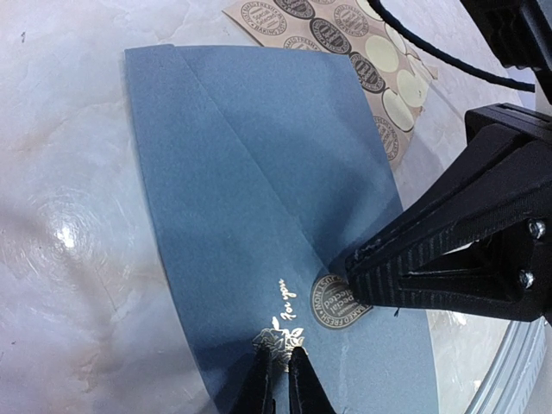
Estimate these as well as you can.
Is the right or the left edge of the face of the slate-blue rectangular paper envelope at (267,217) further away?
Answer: the right edge
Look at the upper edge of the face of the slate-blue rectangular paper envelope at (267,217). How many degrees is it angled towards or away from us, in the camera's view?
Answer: away from us by 10 degrees
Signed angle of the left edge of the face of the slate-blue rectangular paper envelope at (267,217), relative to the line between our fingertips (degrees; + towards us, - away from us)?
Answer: 28
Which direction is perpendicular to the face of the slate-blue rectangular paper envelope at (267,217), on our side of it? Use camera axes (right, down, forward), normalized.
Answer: (0.45, -0.19, -0.87)
